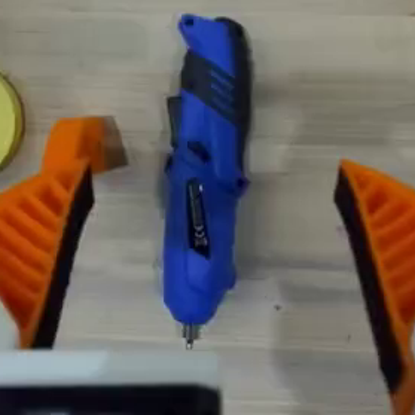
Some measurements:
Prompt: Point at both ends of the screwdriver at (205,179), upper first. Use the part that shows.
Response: (221,17) and (188,348)

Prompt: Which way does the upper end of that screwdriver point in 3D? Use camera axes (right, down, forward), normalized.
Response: (0.10, -0.99, -0.10)

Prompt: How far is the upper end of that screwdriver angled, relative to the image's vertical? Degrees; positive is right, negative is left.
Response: 6

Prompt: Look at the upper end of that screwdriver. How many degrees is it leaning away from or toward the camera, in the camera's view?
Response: toward by 3 degrees

